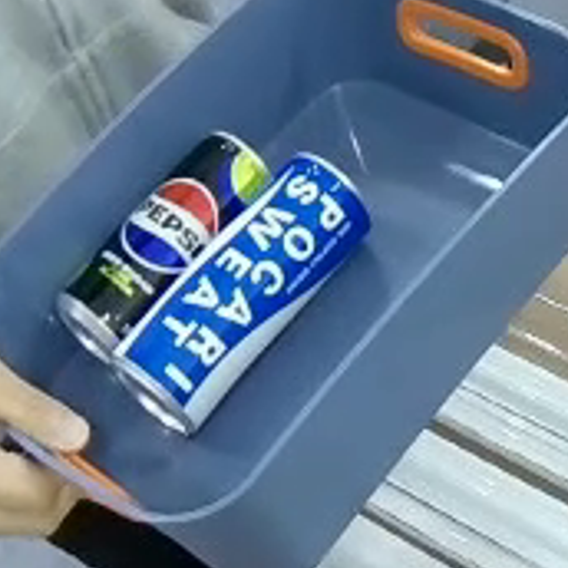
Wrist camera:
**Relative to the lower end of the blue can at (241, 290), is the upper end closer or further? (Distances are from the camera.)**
further

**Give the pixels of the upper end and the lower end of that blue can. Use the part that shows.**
(346, 181) and (139, 403)

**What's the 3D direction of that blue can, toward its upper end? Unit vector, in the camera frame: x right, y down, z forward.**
(0.65, -0.68, 0.34)

